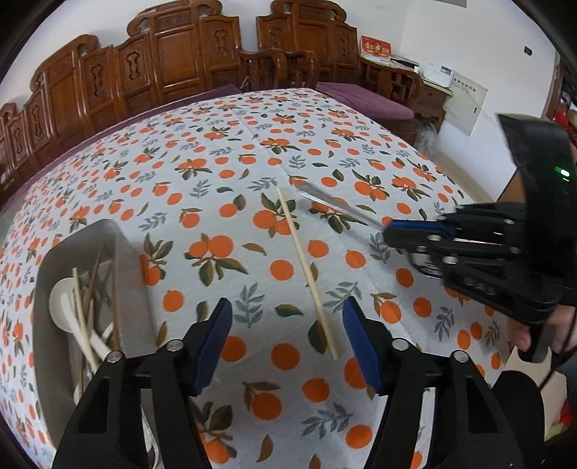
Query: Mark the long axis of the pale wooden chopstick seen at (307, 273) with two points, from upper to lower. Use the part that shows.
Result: (277, 186) and (336, 359)
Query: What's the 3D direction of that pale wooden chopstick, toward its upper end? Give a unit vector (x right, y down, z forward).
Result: [-0.25, -0.76, 0.60]
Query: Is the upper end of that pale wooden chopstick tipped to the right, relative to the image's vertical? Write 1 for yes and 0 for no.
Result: 0
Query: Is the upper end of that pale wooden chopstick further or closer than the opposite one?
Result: Further.
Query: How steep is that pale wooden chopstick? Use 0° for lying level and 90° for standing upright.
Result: 0°.
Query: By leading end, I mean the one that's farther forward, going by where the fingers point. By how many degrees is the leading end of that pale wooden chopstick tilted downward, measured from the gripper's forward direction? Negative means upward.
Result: -39
